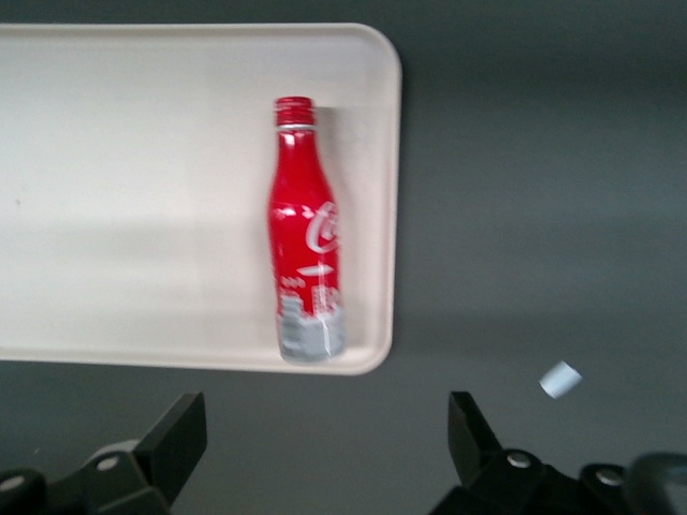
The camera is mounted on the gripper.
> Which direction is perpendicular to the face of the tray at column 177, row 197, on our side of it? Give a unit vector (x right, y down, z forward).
(-0.06, 0.21, -0.97)
